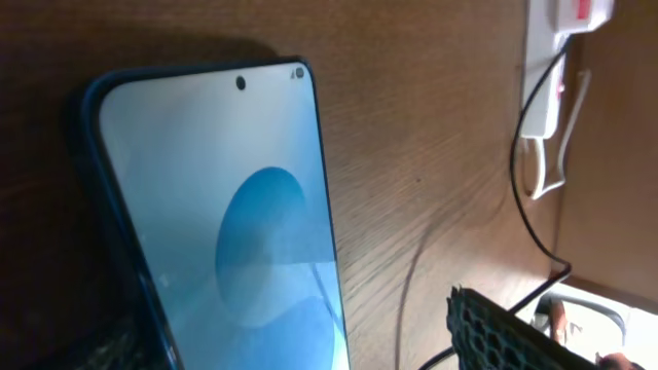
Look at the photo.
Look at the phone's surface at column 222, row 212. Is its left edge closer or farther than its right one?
closer

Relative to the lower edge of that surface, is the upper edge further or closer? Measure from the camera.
closer

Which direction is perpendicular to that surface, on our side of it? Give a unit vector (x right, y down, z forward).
(0.77, 0.12, -0.63)

